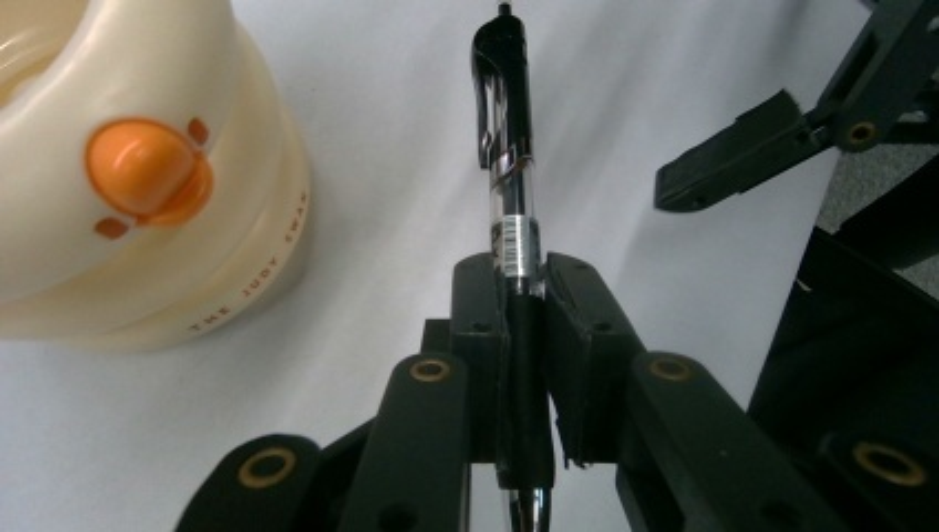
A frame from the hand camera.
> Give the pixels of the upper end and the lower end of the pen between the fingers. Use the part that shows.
column 498, row 3 and column 532, row 531
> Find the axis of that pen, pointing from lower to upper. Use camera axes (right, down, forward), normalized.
(-0.02, -0.93, 0.38)
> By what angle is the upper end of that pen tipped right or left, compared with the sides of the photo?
Left by 4 degrees.
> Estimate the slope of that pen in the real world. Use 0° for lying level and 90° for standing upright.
8 degrees.
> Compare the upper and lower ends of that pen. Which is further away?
Upper.
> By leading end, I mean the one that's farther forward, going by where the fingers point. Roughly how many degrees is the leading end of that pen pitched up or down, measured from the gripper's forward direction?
Up by 50 degrees.
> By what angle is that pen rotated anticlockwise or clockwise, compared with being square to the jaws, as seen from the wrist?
Anticlockwise by 2 degrees.
